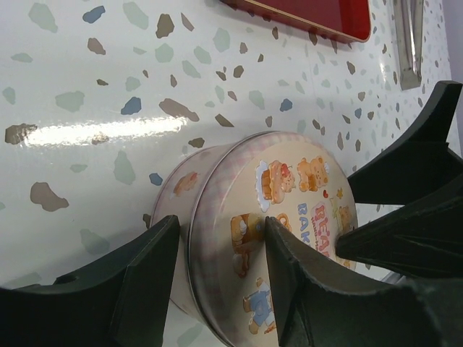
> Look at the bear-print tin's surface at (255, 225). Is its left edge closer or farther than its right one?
Closer
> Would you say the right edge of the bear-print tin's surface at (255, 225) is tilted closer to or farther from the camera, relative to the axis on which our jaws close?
Farther
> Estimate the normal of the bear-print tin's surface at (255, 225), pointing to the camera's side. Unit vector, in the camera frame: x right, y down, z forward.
[0.59, -0.06, -0.81]
